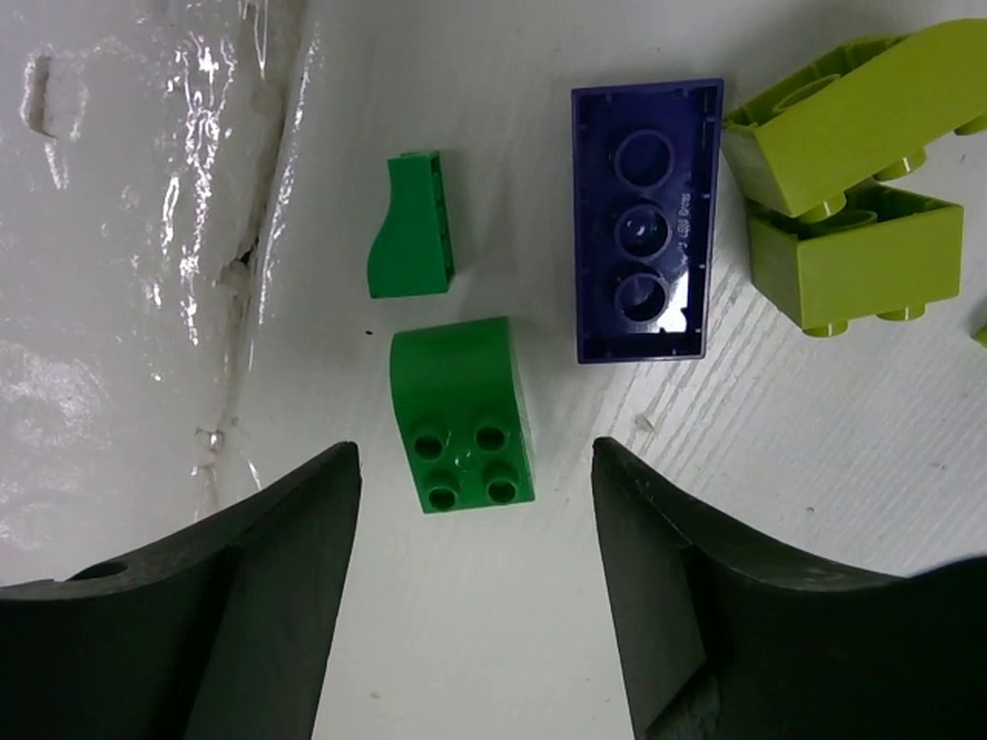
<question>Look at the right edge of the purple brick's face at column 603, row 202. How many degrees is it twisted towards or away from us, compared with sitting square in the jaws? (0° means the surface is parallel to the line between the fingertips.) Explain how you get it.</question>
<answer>Normal (right, down, forward): x=-0.07, y=0.42, z=-0.91
Line between the fingertips: x=1.00, y=-0.01, z=-0.01
Result: Towards us by 3 deg</answer>
